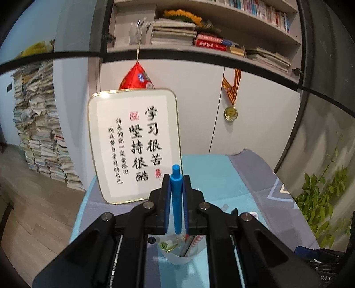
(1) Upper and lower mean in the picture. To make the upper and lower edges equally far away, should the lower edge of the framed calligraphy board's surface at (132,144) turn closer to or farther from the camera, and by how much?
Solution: turn it 5° closer to the camera
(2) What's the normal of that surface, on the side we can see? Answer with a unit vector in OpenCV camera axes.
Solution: (0.36, 0.09, -0.93)
